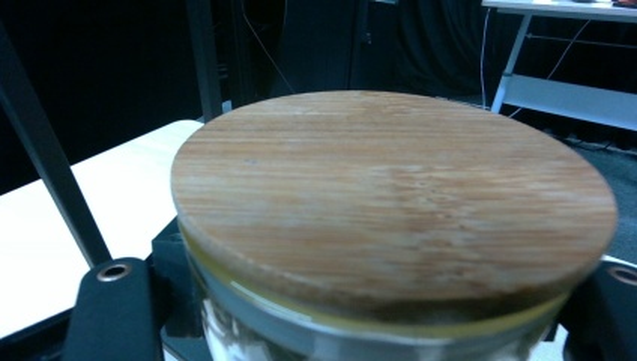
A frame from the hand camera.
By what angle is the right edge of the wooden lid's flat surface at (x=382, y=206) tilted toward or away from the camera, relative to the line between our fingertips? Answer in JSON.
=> {"direction": "away", "degrees": 1}
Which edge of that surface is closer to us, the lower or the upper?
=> Lower
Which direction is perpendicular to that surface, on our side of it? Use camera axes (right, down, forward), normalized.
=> (0.03, -0.82, -0.57)
